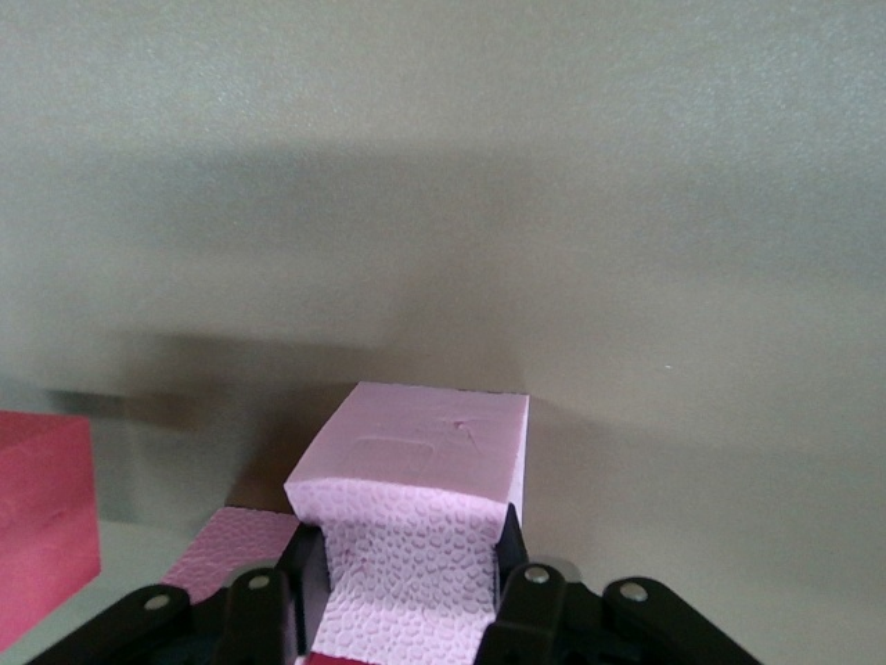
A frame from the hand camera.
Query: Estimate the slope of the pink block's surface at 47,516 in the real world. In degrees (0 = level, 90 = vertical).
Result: 82 degrees
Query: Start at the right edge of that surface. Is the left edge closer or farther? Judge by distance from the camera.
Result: closer
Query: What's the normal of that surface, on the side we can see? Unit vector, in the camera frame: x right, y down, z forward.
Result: (1.00, 0.05, -0.02)
